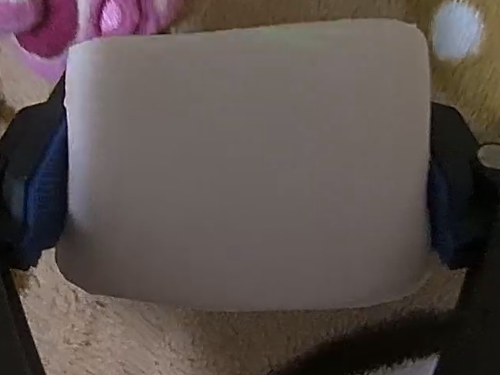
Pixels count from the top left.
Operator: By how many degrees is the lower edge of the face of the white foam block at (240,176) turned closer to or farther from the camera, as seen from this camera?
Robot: Farther from the camera by 8°
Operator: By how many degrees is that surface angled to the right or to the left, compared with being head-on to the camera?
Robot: To the left by 6°
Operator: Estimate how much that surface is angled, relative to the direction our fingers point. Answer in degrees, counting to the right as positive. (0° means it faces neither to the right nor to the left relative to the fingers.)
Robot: -8
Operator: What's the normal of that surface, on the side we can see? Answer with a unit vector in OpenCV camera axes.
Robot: (-0.08, 0.16, -0.98)
